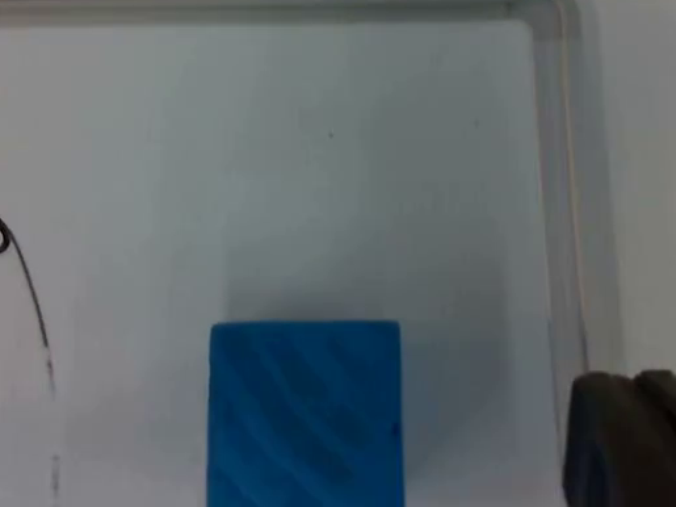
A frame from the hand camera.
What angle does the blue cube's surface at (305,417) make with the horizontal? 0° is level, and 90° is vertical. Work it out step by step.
Normal (right, down, forward): (0.02, -0.16, -0.99)
Up: (0.01, -0.18, -0.98)
Result: 1 degree
